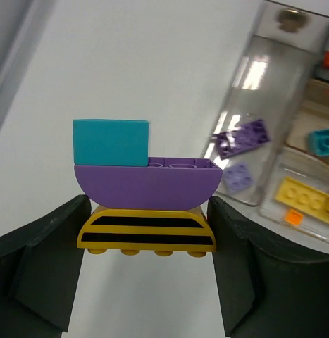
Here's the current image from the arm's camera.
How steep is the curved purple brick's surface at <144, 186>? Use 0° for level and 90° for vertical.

20 degrees

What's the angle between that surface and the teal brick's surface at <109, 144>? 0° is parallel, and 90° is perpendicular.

4 degrees

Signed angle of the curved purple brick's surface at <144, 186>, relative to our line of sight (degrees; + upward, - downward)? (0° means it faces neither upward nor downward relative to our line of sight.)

-17

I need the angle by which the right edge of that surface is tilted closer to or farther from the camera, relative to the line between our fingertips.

0 degrees

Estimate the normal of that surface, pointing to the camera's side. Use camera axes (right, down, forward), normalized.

(0.01, 0.23, -0.97)

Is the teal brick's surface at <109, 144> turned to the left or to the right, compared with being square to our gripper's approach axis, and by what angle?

1 degree right

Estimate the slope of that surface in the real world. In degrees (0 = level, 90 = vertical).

16 degrees

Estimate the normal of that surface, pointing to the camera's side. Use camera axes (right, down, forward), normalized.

(0.03, 0.15, -0.99)

